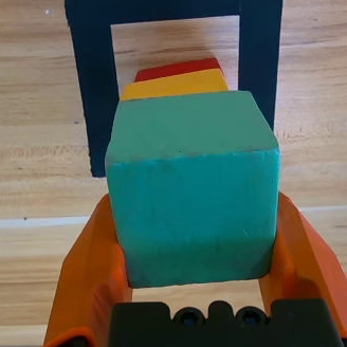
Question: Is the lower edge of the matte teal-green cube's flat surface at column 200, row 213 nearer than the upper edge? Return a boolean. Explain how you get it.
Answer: Normal (right, down, forward): [0.03, 0.50, -0.87]
Result: False

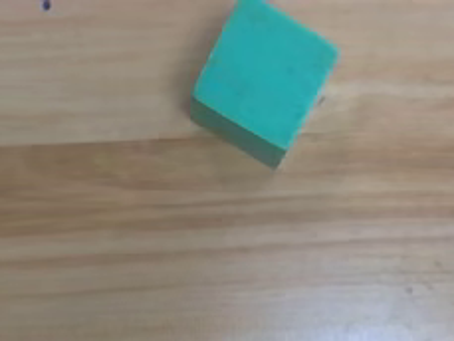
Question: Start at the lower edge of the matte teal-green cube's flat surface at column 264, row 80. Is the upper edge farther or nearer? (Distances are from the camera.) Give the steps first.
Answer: Normal (right, down, forward): [0.02, -0.16, -0.99]
Result: Farther.

